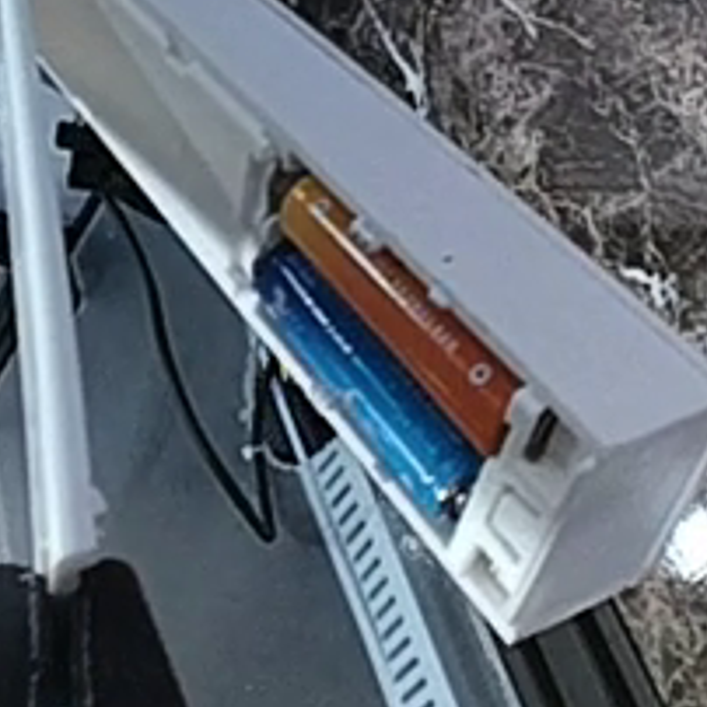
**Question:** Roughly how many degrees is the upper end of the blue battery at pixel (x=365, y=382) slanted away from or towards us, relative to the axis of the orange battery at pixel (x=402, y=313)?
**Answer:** 2 degrees away

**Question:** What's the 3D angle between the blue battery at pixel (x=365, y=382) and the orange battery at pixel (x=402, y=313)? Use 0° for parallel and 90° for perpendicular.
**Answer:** 3 degrees

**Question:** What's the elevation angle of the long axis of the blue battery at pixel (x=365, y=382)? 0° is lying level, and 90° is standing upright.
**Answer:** 7 degrees

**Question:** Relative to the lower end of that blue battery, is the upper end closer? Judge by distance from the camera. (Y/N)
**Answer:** N

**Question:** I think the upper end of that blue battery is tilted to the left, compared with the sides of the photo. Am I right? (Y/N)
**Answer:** Y

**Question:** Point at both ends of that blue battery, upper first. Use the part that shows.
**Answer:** (x=264, y=258) and (x=465, y=506)

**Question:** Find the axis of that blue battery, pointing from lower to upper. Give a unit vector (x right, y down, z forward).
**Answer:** x=-0.51, y=-0.62, z=0.60

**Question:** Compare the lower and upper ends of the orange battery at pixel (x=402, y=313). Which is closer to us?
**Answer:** lower

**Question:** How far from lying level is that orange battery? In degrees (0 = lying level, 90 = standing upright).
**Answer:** 10 degrees

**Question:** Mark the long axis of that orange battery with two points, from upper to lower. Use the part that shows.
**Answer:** (x=286, y=195) and (x=518, y=432)

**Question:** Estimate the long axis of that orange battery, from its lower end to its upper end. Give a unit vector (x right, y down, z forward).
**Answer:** x=-0.54, y=-0.61, z=0.58

